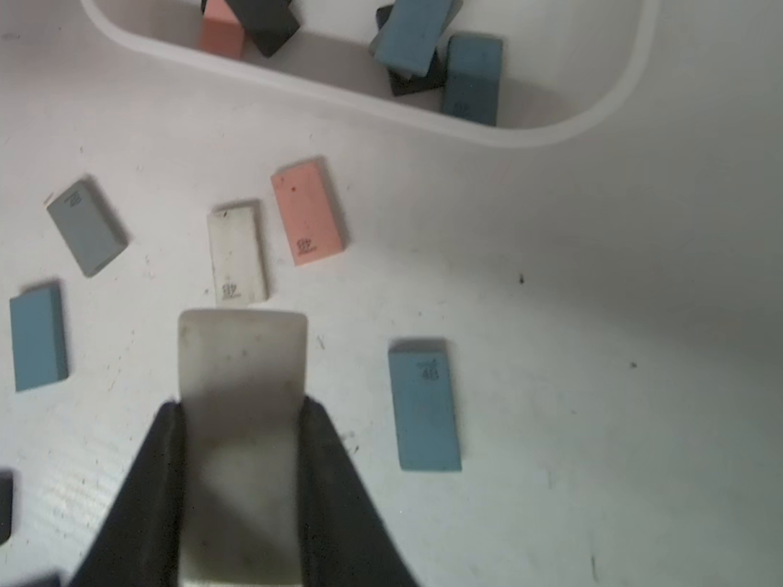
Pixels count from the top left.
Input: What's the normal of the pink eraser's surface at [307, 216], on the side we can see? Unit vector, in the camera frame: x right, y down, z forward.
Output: (0.10, 0.00, -1.00)
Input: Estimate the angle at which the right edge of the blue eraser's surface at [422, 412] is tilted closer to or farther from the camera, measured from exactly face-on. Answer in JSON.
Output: {"direction": "farther", "degrees": 7}
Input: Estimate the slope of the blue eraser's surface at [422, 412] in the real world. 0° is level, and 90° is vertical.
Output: 2°
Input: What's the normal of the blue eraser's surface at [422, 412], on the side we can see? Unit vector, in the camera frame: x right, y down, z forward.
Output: (0.08, 0.00, -1.00)
